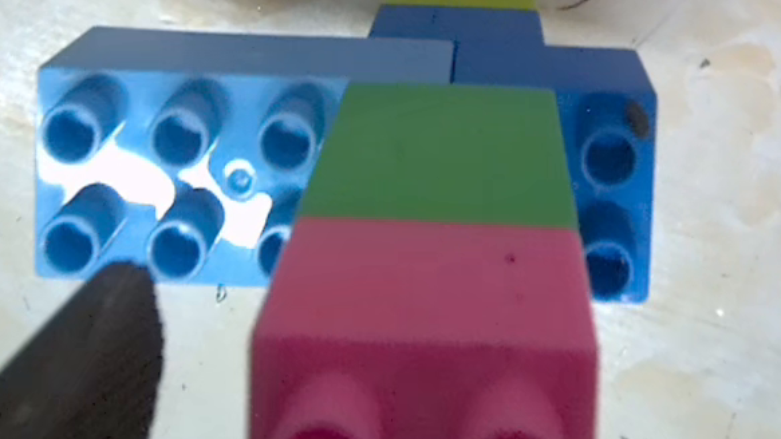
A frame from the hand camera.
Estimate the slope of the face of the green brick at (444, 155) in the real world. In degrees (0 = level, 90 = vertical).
89°
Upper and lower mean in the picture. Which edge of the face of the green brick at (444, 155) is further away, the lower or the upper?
Upper
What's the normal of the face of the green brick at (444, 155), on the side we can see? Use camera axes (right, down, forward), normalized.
x=0.03, y=-0.88, z=-0.48
